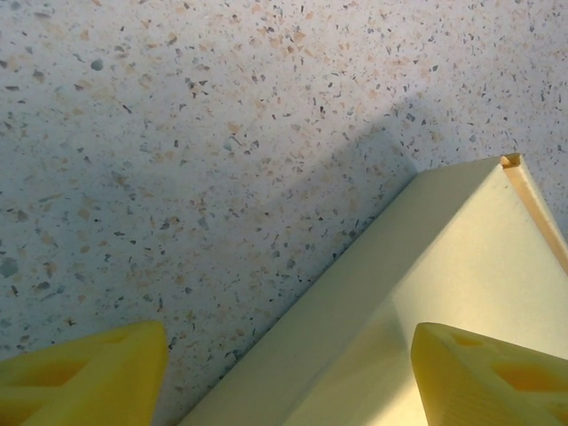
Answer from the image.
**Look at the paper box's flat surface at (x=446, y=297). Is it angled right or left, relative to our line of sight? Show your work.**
Normal (right, down, forward): x=0.39, y=0.01, z=-0.92
Result: right

